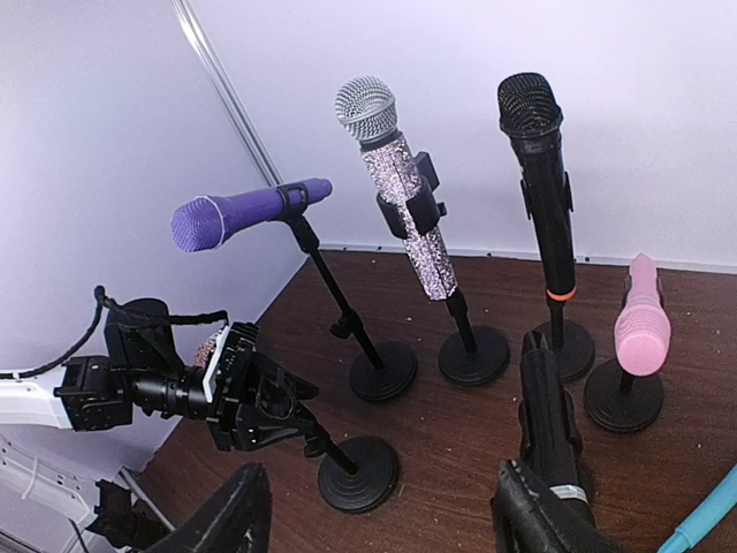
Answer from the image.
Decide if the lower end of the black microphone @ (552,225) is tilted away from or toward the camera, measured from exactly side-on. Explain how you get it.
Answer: Ends: lower (568,380); upper (518,74)
Axis, upper to lower (right, down, forward): (0.45, 0.55, 0.70)
Result: Away
